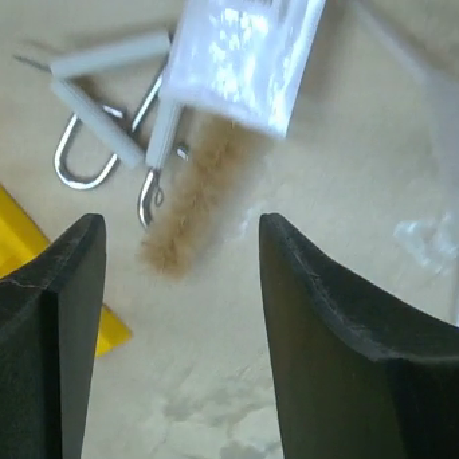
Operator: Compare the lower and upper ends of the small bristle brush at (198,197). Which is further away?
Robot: lower
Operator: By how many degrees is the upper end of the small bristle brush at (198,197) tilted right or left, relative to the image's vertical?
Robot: 29° right
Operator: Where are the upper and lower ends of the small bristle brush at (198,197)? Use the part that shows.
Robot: (238,124) and (158,271)
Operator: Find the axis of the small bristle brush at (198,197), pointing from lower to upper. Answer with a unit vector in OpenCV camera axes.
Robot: [0.48, -0.82, -0.31]
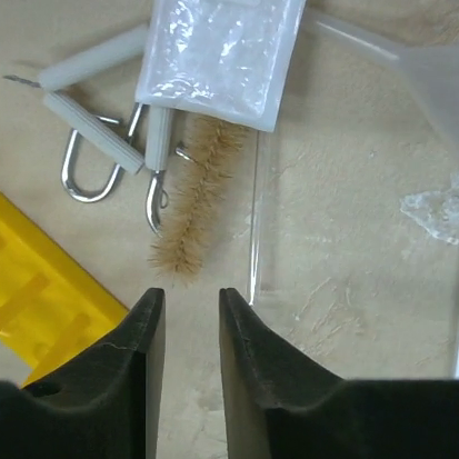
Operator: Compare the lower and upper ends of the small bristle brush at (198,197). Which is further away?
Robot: lower
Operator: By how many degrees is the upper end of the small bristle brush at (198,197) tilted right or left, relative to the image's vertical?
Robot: 18° right
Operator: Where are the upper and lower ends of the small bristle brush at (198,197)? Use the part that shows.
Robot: (223,119) and (173,274)
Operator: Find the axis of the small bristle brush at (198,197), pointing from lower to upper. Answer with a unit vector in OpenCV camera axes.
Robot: [0.32, -0.90, -0.29]
